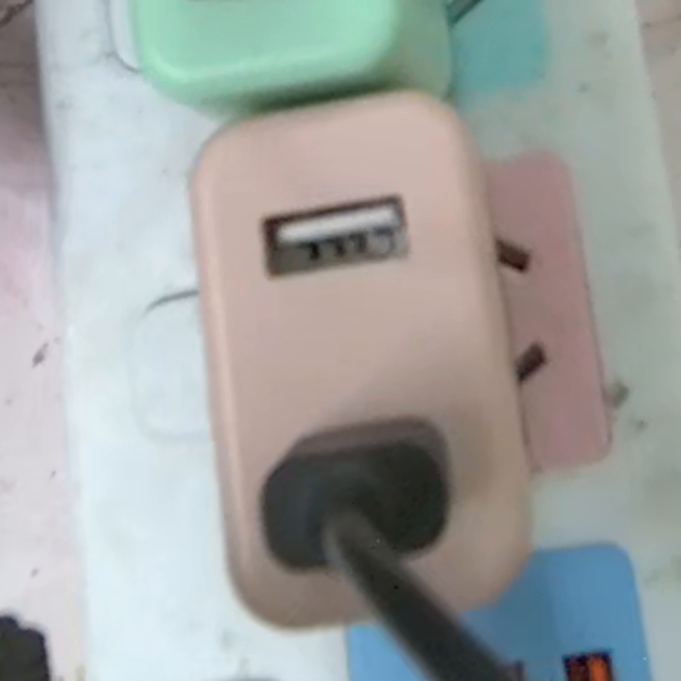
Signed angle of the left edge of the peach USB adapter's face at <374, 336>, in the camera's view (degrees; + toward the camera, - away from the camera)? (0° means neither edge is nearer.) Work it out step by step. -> Normal (right, down, forward): [-0.12, 0.03, -0.99]
Result: -5
